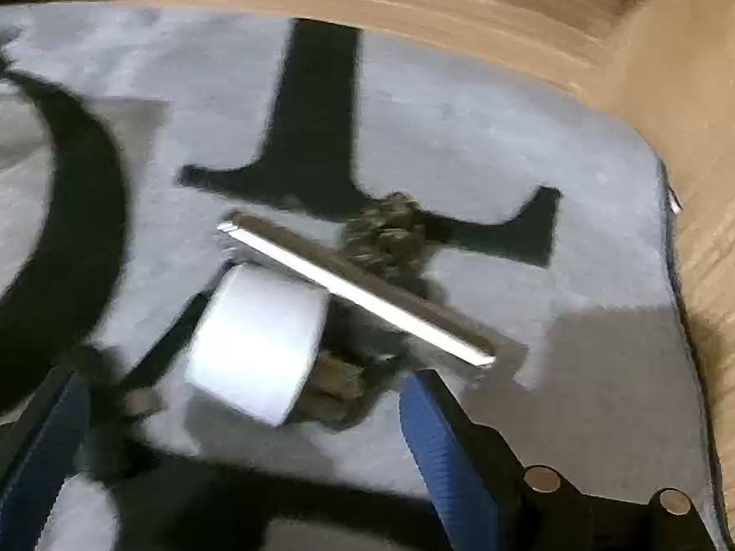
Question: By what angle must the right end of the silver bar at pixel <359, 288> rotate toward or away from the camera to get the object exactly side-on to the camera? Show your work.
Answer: Ends: right <495, 358>; left <222, 218>
Axis, left to right (right, down, forward): (0.86, 0.43, -0.27)
Result: Turn it away from the camera by 18 degrees.

